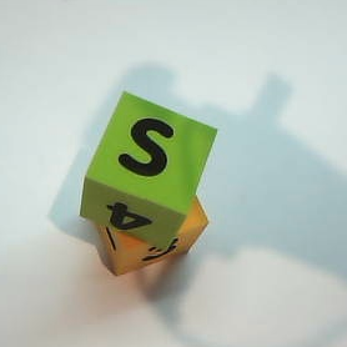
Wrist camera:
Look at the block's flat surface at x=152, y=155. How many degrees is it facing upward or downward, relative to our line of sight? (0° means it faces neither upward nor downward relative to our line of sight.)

28° up

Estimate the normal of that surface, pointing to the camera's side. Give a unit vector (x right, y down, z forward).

[0.21, -0.43, -0.88]

